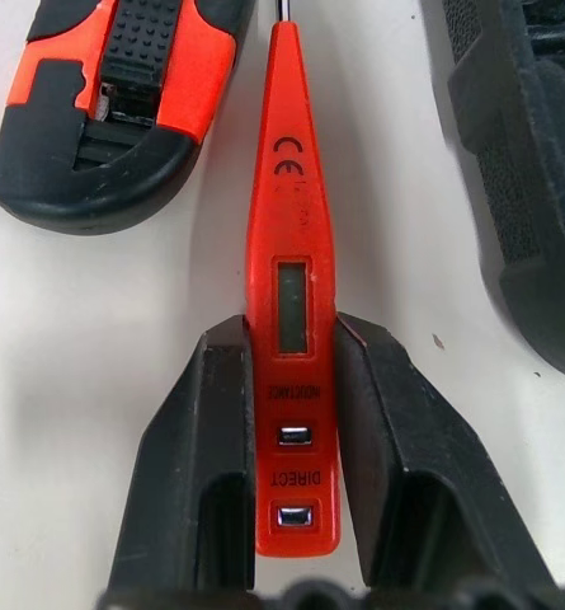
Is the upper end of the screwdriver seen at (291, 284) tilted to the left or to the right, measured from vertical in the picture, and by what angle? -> left by 1 deg
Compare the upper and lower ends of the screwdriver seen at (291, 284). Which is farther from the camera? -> upper
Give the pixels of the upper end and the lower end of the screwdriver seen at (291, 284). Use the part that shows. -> (283, 0) and (296, 557)
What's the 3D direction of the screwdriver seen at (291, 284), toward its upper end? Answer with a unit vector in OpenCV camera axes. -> (-0.02, -0.99, 0.15)
